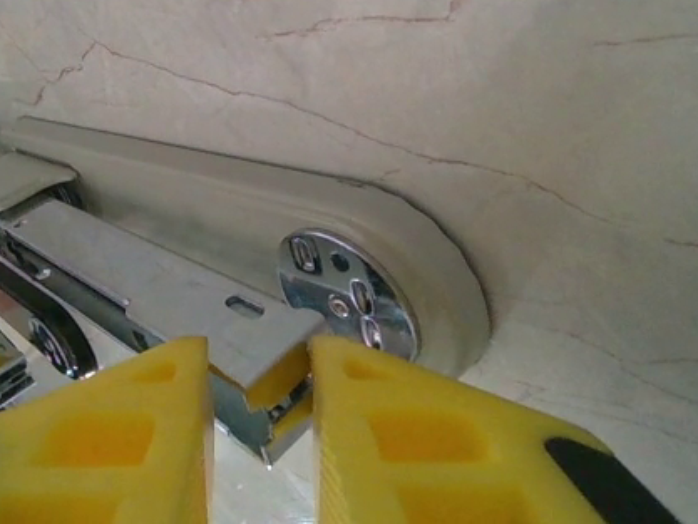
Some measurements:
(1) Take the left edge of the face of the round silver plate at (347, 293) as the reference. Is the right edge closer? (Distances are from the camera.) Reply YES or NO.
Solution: YES
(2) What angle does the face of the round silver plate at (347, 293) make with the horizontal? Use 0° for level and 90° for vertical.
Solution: 2 degrees.
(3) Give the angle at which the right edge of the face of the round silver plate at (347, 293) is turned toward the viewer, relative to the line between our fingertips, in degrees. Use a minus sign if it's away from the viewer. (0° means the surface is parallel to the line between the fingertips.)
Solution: 45
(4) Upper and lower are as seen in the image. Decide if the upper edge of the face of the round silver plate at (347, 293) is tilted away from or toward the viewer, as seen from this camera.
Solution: Toward the viewer.
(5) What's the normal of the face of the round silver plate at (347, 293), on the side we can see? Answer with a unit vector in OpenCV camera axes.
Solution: x=-0.63, y=0.52, z=-0.58
